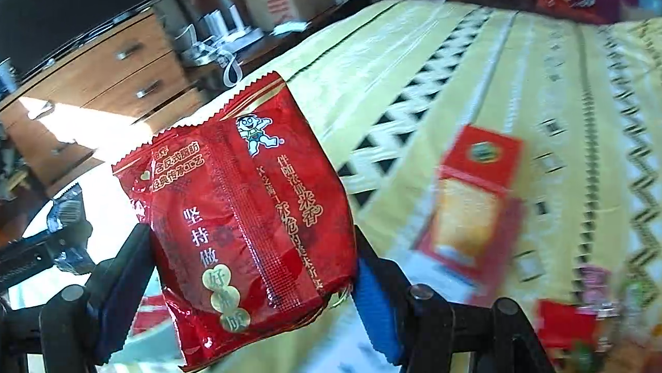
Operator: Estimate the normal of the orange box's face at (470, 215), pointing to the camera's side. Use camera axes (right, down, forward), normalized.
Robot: x=-0.60, y=0.64, z=-0.48
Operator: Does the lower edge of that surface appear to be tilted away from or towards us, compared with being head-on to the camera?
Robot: away
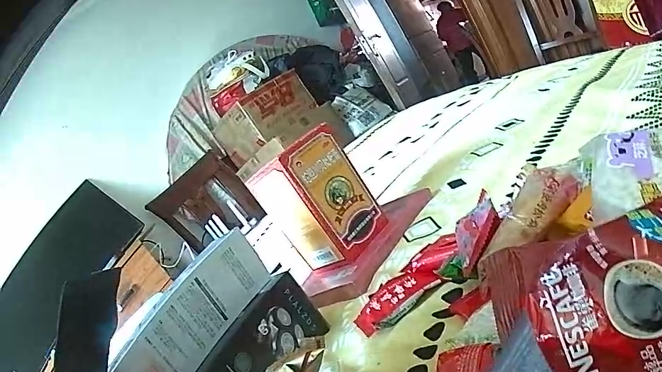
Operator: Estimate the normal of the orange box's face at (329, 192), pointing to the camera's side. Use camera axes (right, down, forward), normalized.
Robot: x=0.56, y=-0.27, z=-0.78
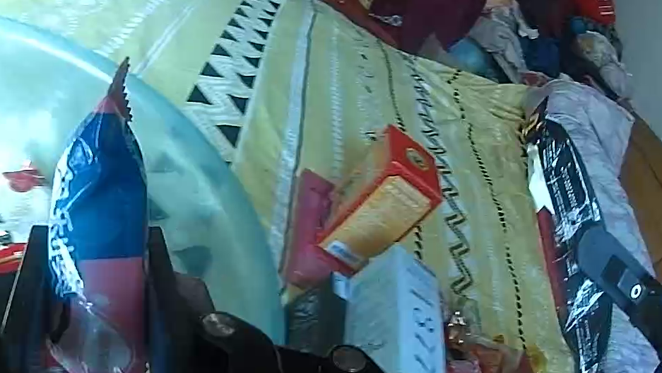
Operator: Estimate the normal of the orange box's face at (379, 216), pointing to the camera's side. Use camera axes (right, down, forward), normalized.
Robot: x=-0.06, y=0.61, z=-0.79
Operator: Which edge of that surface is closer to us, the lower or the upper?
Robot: the upper edge
